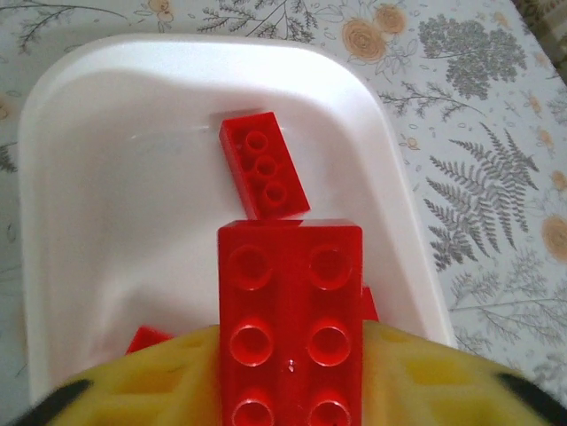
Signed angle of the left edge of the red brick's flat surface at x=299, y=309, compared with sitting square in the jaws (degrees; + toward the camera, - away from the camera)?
0

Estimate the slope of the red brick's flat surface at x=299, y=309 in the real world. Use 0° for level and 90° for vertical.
26 degrees

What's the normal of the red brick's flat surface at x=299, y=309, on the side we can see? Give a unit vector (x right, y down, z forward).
(-0.02, 0.03, -1.00)

